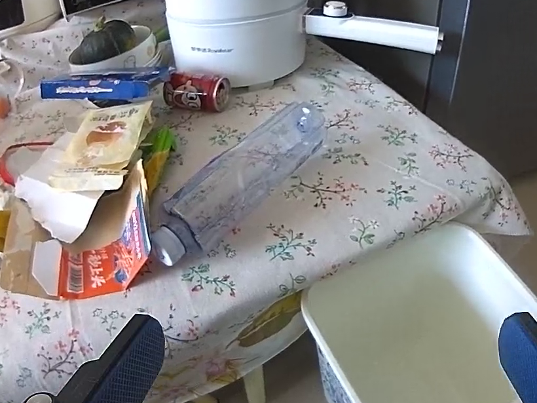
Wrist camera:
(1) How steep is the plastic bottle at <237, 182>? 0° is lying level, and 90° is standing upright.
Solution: 12°.
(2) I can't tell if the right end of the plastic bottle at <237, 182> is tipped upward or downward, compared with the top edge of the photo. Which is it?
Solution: Up.
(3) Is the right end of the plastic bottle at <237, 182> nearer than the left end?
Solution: Nope.
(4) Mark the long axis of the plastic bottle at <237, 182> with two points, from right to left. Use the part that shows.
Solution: <323, 114> and <153, 253>
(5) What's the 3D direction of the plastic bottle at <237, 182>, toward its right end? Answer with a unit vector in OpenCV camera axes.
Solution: x=0.50, y=-0.49, z=0.71
